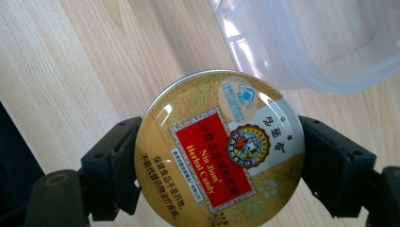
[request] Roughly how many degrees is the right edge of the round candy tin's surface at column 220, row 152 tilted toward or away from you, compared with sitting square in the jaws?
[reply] 3° away
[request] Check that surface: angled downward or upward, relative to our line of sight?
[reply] down
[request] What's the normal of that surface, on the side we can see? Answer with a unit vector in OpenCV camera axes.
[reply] x=0.06, y=0.13, z=-0.99
